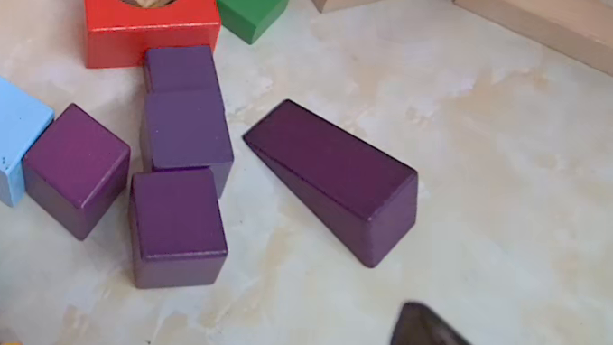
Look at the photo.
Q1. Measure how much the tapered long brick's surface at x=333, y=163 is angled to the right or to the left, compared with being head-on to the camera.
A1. left by 5°

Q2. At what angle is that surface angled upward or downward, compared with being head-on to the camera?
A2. up by 34°

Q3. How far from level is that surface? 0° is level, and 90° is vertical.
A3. 23°

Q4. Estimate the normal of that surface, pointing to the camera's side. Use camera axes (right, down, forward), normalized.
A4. [-0.10, -0.55, -0.83]

